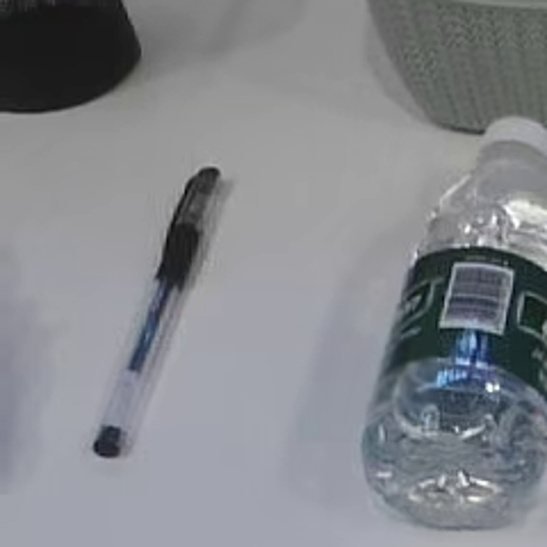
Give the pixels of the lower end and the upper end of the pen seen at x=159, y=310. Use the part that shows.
x=108, y=457 and x=208, y=165
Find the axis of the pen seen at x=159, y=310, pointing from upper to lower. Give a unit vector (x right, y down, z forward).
[-0.21, 0.75, -0.62]
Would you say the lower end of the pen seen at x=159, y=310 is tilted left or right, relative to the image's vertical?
Left.
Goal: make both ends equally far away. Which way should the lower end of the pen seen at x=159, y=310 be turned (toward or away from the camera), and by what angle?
Turn it away from the camera by 36 deg.
